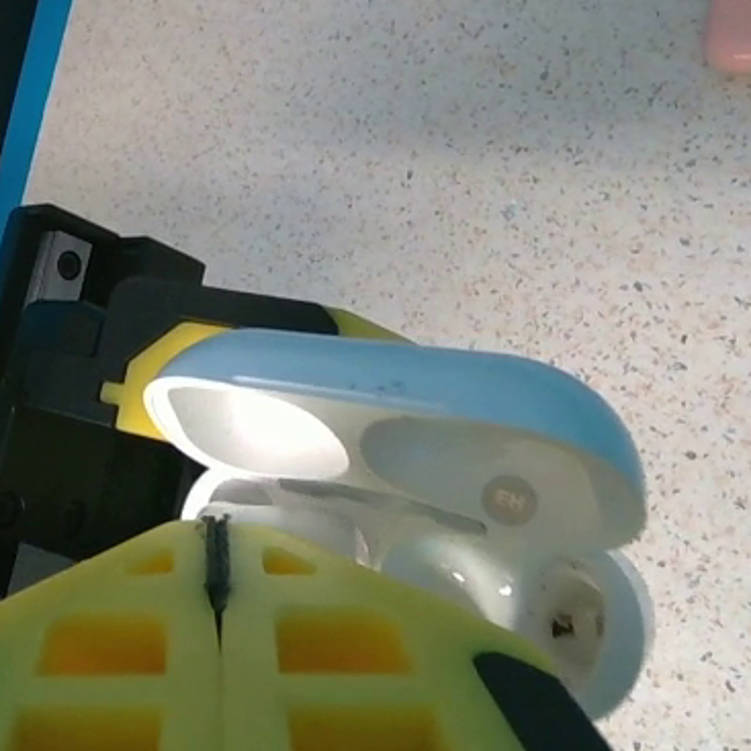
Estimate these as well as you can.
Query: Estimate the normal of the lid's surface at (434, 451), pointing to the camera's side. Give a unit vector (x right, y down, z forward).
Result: (-0.36, 0.74, -0.57)
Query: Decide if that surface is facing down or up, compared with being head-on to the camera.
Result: down
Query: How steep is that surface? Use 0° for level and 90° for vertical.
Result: 52 deg
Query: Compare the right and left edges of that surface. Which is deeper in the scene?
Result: left
